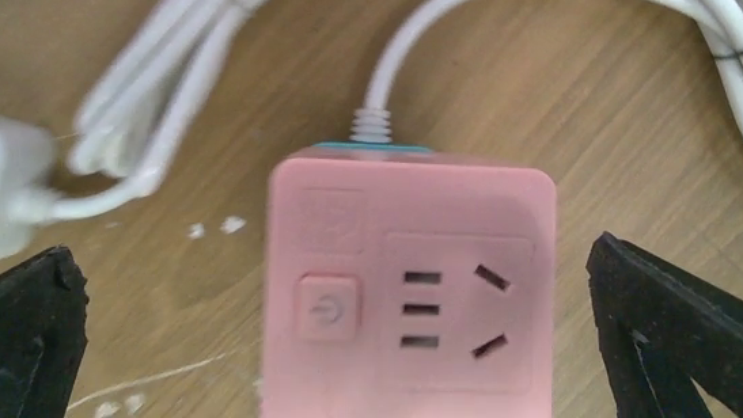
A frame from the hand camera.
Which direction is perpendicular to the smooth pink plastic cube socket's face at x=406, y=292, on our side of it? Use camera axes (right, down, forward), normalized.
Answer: (0.07, 0.15, -0.99)
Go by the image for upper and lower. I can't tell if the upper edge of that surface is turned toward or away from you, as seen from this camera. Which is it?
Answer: toward
